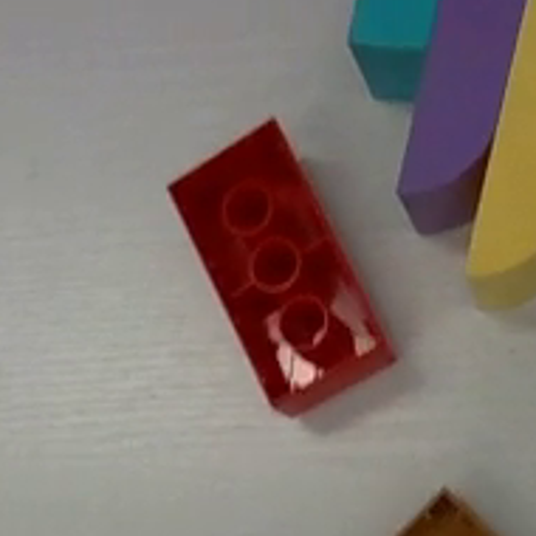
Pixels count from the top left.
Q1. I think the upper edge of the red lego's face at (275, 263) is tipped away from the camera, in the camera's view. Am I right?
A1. Yes.

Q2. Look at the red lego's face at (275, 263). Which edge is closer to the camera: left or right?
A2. Right.

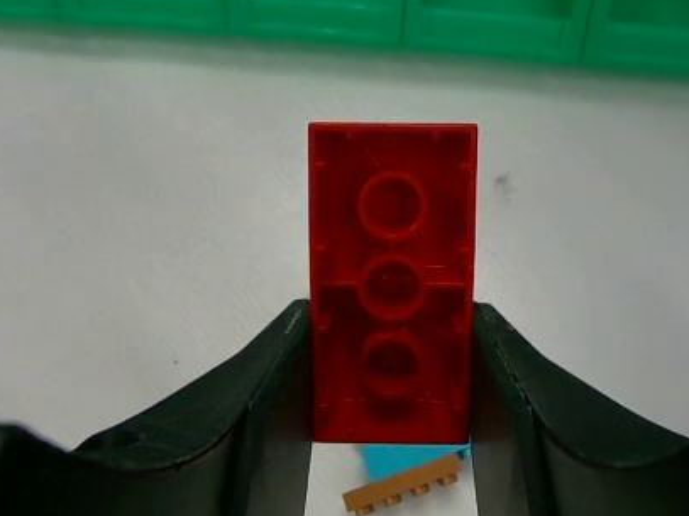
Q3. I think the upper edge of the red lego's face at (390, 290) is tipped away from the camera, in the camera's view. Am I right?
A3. No.

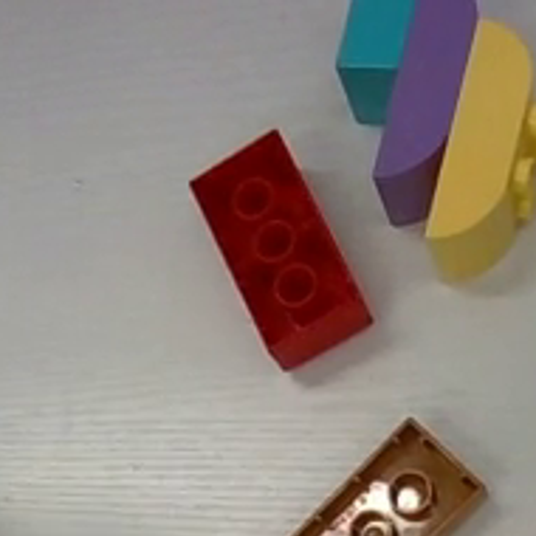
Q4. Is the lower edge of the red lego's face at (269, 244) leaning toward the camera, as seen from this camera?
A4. Yes.

